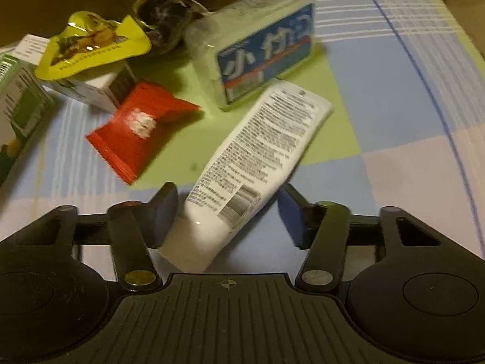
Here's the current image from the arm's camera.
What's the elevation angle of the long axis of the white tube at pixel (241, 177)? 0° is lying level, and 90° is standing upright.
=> 4°.
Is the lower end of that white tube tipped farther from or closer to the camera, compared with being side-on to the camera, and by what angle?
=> 21° closer to the camera.
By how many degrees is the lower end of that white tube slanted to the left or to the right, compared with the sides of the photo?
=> 36° to the left.
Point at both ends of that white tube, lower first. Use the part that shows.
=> (175, 266) and (305, 85)
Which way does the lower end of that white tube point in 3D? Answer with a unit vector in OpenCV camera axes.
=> x=-0.55, y=0.78, z=-0.30
